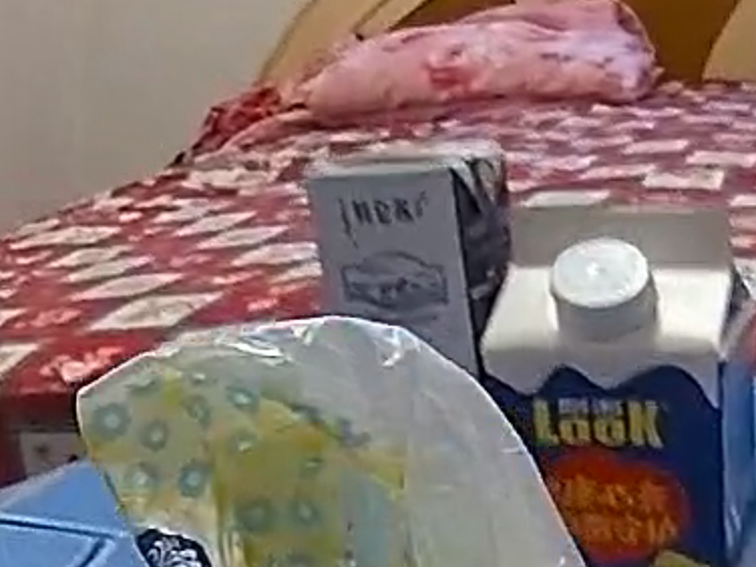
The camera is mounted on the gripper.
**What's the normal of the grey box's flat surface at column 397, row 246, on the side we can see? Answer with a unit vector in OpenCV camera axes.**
(-0.48, 0.21, -0.85)

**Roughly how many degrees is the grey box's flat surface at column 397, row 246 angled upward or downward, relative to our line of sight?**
12 deg down

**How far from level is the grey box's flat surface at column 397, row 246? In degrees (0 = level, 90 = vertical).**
89 deg

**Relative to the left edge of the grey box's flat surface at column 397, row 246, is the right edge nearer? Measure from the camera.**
Yes

